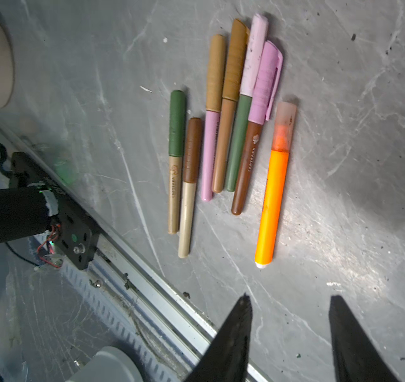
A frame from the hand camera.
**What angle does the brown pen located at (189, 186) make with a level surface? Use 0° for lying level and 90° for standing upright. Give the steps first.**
Ends: upper (195, 117); lower (183, 258)
Axis, lower to upper (right, down, forward): (0.09, -0.94, -0.33)
Up: (-0.67, 0.15, -0.73)
Result: 2°.

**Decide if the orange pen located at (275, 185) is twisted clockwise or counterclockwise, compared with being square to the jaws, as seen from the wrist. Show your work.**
Ends: upper (288, 102); lower (262, 268)
Axis, lower to upper (right, down, forward): (0.09, -0.96, -0.26)
Fingers: (0.32, -0.47, 0.82)
Result: CW.

